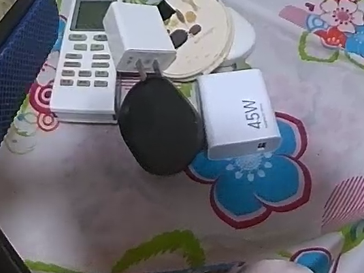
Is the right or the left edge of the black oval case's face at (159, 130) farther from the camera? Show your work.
Normal (right, down, forward): x=-0.26, y=-0.05, z=-0.97
Result: left
